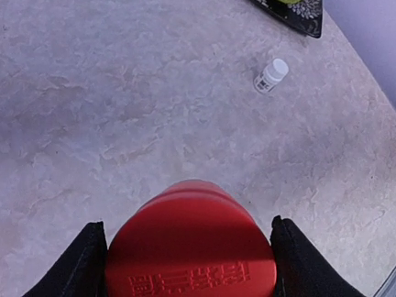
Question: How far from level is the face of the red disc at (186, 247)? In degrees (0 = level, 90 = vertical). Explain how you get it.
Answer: Normal (right, down, forward): (0.02, -0.21, -0.98)
Up: (0.38, -0.36, -0.85)
Result: 24 degrees

